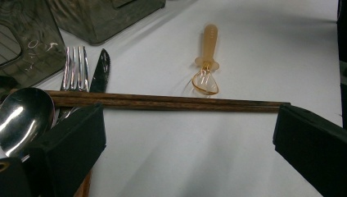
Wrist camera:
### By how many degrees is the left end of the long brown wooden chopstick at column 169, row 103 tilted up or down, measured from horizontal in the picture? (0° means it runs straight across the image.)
2 degrees up

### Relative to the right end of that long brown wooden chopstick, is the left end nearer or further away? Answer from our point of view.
Nearer

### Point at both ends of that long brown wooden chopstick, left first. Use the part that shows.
column 45, row 97 and column 288, row 108

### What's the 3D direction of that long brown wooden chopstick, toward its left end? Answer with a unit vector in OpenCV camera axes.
(-0.99, -0.04, -0.14)

